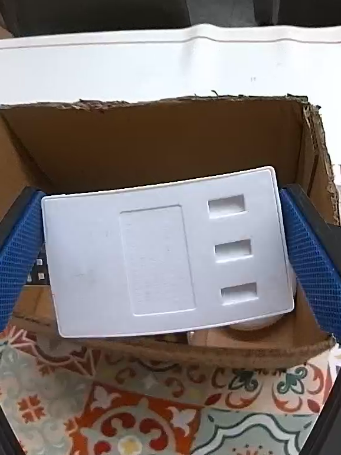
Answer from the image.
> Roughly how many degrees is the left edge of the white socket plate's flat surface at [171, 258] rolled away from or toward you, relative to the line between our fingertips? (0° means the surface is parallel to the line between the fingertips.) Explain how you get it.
Normal (right, down, forward): [-0.04, 0.06, -1.00]
Line between the fingertips: [1.00, 0.00, 0.03]
Result: away by 4 degrees
